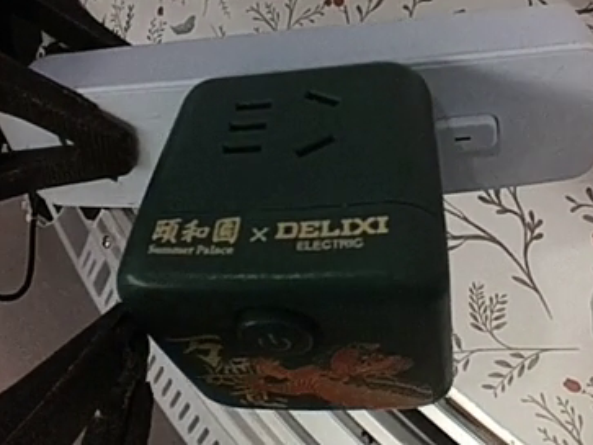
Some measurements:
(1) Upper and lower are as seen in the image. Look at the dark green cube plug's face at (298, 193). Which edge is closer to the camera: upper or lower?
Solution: Lower.
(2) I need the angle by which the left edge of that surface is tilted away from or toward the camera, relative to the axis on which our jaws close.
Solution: 6 degrees away.
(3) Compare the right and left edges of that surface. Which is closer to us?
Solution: Right.
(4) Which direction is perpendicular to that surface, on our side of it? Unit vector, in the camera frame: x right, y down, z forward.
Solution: x=-0.21, y=-0.63, z=-0.75
